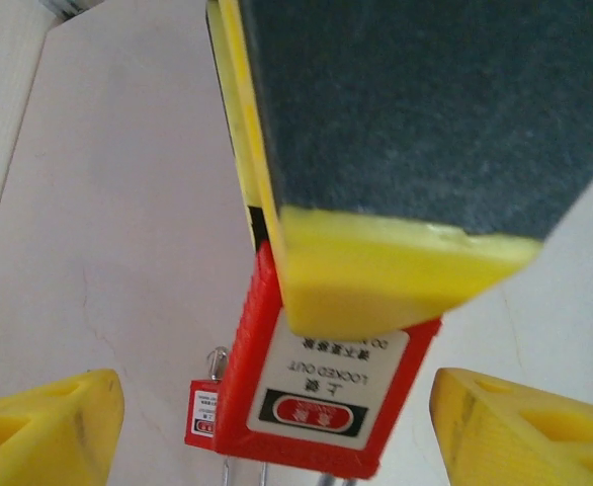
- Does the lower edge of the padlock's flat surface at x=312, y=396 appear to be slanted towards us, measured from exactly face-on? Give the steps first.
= Normal (right, down, forward): x=0.11, y=0.29, z=-0.95
Result: No
